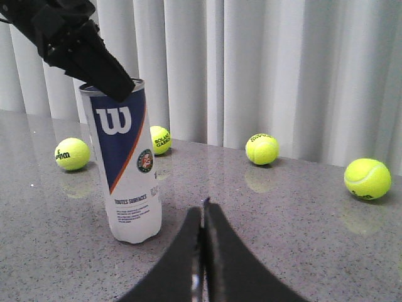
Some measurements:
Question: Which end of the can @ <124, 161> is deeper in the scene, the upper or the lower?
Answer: The lower end.

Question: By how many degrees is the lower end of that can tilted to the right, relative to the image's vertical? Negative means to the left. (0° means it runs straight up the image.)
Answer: 11

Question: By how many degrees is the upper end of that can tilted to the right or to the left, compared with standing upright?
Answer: To the left by 5°.

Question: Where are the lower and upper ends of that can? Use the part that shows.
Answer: <140, 242> and <107, 80>

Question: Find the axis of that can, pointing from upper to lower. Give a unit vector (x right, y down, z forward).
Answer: (0.08, 0.90, 0.42)

